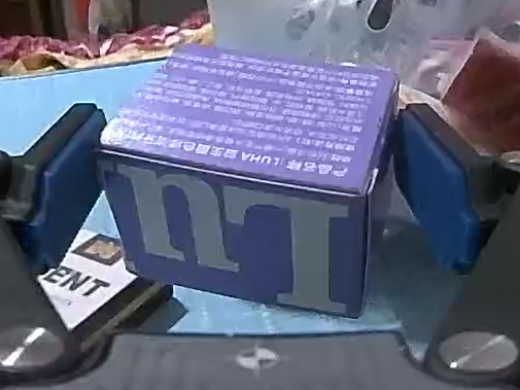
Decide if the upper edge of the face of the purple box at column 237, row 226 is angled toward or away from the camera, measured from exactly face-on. Toward the camera
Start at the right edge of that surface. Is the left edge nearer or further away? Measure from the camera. Further away
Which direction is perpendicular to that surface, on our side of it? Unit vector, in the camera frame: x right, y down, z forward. (-0.28, 0.62, -0.73)
